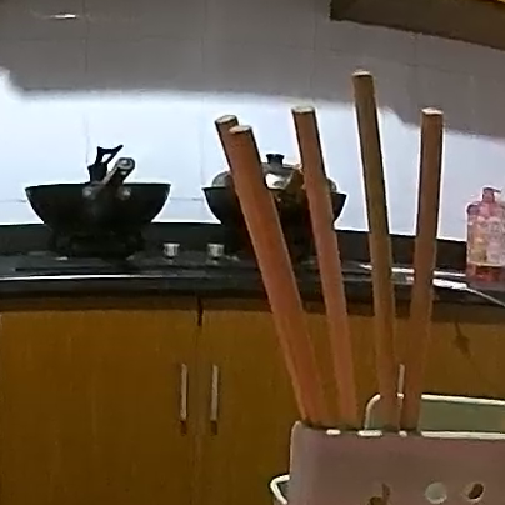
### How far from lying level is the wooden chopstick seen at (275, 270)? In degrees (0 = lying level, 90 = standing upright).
60°.

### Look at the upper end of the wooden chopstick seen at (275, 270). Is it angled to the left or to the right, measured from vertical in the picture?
Left.

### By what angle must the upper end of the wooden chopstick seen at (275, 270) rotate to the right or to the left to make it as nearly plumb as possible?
Turn it right by 17°.

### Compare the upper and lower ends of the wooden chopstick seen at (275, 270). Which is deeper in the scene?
Lower.

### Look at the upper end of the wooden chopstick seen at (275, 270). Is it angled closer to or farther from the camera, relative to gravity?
Closer.

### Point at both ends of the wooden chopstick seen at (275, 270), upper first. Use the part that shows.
(230, 115) and (315, 427)

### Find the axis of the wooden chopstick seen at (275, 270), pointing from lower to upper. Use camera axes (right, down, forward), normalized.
x=-0.24, y=-0.87, z=-0.43

